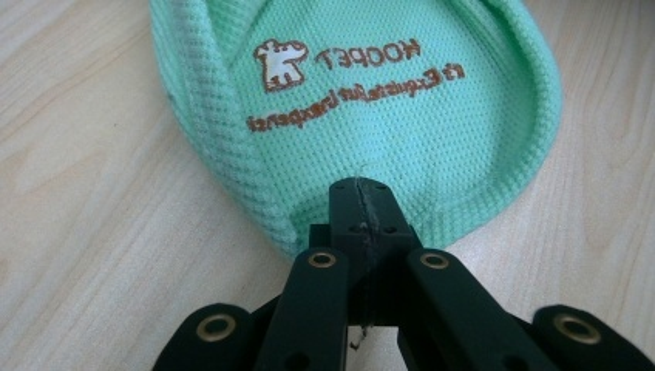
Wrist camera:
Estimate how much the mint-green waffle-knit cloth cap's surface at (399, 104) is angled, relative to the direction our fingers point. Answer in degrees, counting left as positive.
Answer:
-9
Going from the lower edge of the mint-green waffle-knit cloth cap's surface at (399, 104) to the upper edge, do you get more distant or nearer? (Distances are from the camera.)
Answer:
more distant
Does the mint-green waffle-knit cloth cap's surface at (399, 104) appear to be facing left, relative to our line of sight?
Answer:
no
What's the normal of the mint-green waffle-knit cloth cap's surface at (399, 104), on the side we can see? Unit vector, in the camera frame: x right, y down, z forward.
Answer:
[0.13, -0.31, -0.94]
